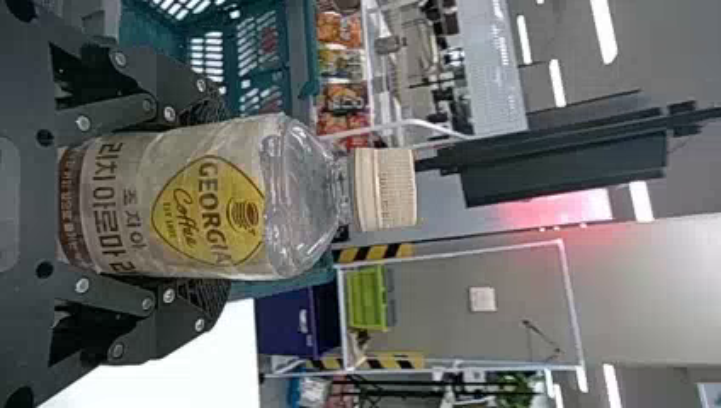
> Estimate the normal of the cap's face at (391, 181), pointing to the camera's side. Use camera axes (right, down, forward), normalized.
[0.27, -0.04, -0.96]
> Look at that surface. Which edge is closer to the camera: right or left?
left
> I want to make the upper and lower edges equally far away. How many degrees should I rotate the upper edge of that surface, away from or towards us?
turn it 6 degrees towards us
